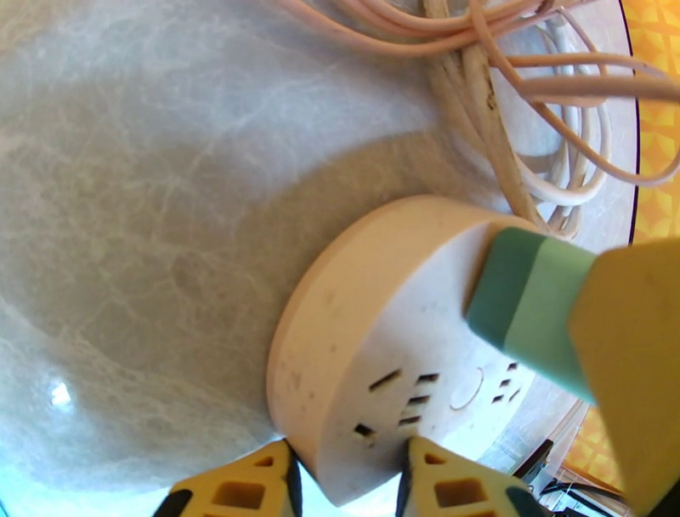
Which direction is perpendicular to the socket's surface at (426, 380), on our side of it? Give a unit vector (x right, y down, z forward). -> x=0.50, y=0.29, z=-0.82
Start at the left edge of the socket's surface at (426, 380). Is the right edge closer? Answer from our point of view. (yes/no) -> No.
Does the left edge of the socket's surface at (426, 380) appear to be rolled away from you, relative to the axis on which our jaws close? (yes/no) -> No.
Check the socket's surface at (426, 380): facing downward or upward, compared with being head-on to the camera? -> Down.
